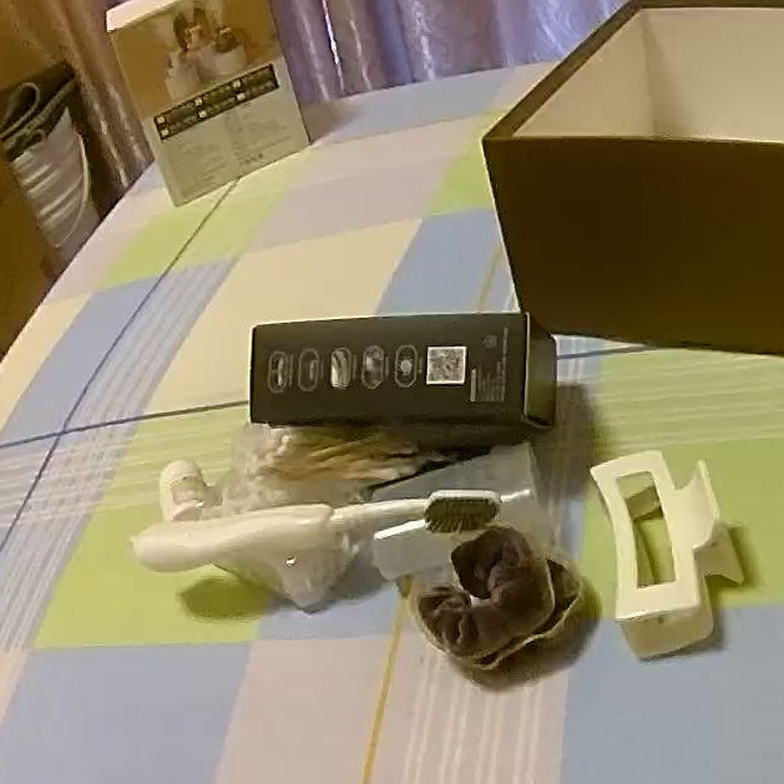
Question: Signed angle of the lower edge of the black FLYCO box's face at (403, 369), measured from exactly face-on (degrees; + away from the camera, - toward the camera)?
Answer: -8

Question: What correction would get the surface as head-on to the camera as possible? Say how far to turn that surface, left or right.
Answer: Turn it right by 18 degrees.

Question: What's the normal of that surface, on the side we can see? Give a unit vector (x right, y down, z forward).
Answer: (-0.33, -0.10, -0.94)

